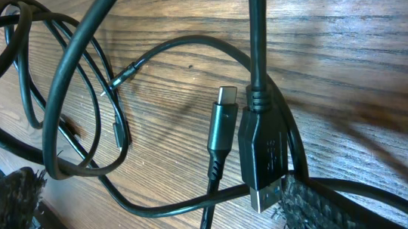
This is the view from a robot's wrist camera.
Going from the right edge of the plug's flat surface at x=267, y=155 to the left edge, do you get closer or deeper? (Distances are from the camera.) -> Closer.
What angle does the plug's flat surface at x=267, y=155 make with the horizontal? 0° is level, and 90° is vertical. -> 62°.
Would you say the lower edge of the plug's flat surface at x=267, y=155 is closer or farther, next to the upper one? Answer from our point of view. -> Farther.
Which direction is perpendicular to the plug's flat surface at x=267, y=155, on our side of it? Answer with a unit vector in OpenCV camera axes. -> (0.48, 0.24, -0.84)
